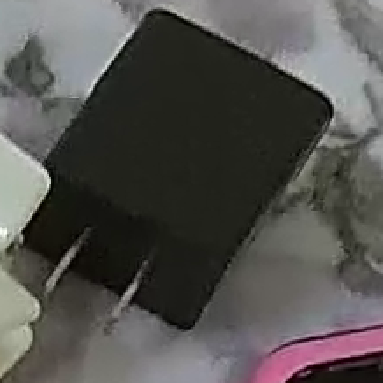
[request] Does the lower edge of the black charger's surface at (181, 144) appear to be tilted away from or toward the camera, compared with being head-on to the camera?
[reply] toward the camera
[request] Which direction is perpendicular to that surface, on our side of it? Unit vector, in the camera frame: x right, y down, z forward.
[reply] [0.24, -0.56, -0.79]
